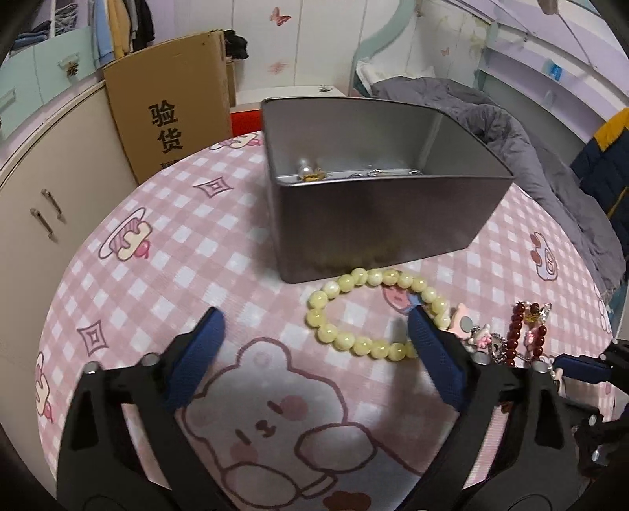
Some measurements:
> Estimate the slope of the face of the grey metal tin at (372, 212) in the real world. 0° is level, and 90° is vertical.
90°
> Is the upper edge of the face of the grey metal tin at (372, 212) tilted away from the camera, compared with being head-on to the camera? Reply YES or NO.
NO
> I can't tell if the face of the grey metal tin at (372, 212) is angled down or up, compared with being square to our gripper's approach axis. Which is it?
Down
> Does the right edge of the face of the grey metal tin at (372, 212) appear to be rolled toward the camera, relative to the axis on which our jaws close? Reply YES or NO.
NO
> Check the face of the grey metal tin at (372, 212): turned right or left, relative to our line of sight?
Right
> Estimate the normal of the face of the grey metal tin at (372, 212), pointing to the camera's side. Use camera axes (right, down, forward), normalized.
[0.22, 0.80, -0.55]
